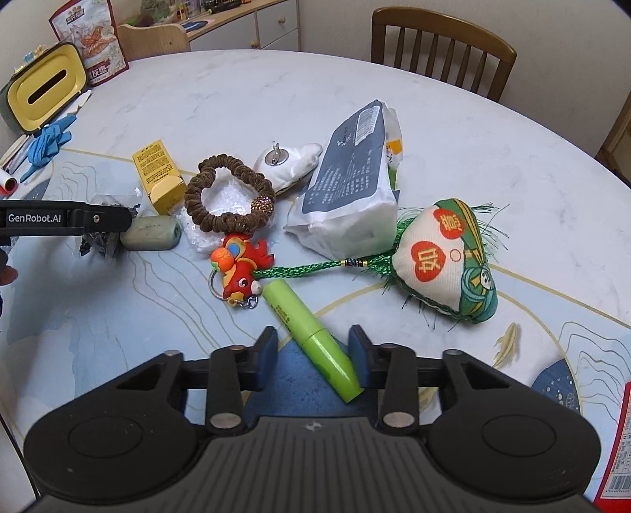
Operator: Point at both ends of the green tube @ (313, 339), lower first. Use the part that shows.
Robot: (357, 396) and (271, 281)
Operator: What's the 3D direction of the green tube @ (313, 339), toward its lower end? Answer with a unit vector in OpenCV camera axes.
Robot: (0.58, 0.68, -0.45)
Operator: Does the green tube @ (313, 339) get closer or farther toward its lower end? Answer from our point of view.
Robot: Closer
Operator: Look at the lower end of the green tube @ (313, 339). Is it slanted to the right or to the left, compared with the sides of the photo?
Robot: Right
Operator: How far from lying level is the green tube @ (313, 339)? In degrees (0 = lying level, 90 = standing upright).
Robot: 2°
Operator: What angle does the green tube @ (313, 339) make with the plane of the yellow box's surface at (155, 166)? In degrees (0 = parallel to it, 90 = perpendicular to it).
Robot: 2°
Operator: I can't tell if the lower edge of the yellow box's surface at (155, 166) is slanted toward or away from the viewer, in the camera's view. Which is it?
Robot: Toward
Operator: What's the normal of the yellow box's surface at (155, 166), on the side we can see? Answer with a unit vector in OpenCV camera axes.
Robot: (-0.01, -0.51, -0.86)
